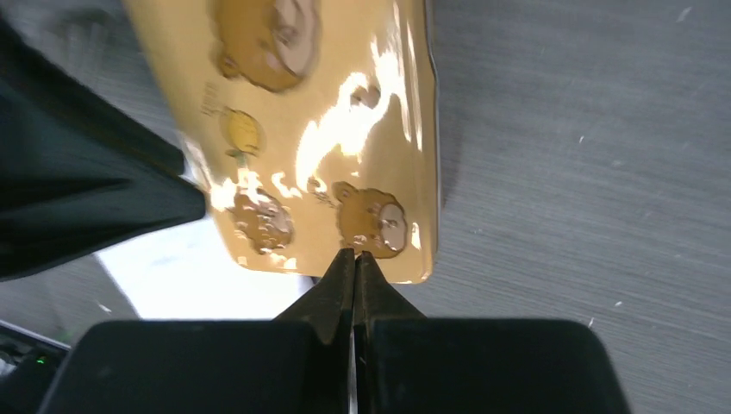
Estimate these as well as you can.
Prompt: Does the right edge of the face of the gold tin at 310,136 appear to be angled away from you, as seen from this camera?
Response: no

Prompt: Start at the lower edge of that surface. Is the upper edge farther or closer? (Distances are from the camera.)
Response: closer

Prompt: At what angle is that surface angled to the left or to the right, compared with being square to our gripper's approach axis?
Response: 18° left

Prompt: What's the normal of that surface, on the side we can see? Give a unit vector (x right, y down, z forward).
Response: [-0.28, 0.50, -0.82]

